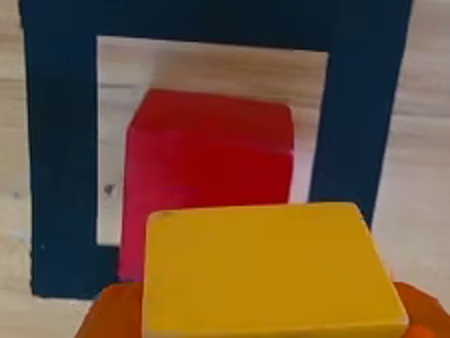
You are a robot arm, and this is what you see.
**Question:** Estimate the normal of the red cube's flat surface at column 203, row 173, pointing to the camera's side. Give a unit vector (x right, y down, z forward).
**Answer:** (-0.08, 0.34, -0.94)

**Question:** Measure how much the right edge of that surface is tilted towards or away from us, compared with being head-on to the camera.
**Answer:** towards by 6°

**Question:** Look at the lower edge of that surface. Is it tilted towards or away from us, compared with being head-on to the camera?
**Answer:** away

